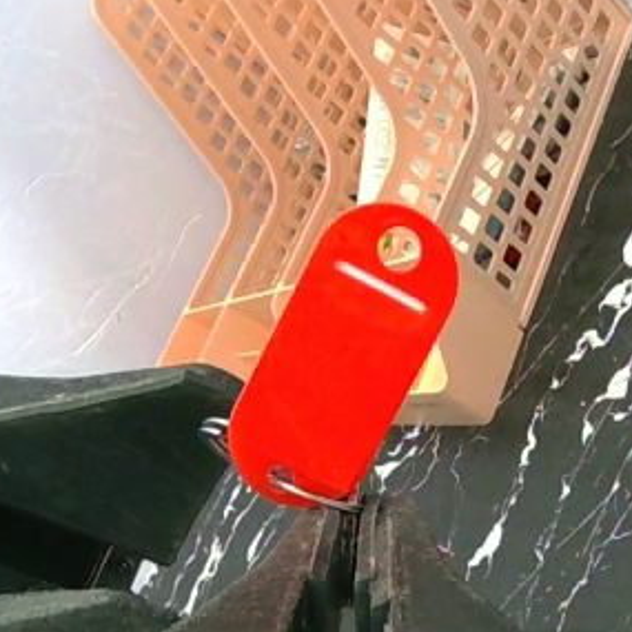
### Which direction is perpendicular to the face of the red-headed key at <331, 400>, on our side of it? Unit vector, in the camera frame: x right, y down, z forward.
x=-0.04, y=-0.32, z=-0.95

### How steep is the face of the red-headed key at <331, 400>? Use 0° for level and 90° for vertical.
54 degrees

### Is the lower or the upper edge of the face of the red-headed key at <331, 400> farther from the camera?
Upper

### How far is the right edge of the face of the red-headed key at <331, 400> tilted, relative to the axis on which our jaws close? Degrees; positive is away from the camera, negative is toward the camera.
1

